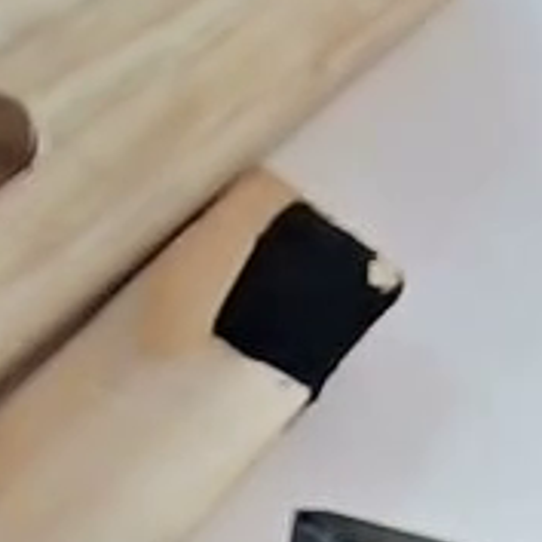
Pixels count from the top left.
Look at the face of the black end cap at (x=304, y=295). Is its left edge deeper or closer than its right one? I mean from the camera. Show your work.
Normal (right, down, forward): x=0.29, y=-0.40, z=-0.87
Result: closer
